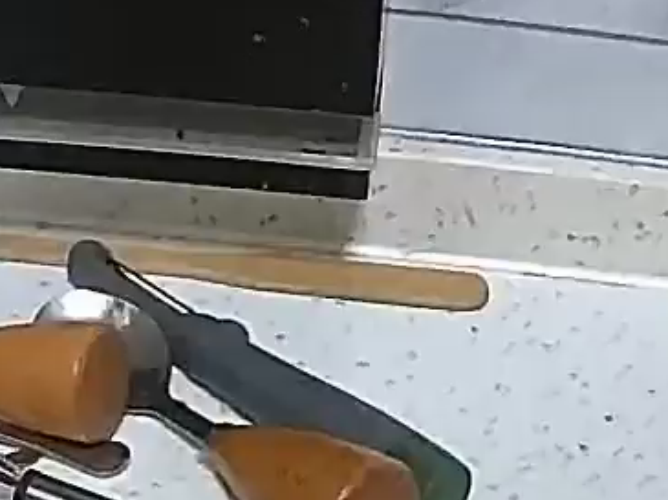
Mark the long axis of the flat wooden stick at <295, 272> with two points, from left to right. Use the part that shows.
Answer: <100, 250> and <490, 294>
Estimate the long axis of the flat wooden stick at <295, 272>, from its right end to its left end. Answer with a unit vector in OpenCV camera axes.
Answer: [-0.99, -0.11, 0.05]
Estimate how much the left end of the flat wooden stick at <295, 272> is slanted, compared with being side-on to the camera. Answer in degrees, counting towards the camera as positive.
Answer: -5
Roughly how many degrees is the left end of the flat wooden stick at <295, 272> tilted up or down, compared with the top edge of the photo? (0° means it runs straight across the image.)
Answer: 6 deg up
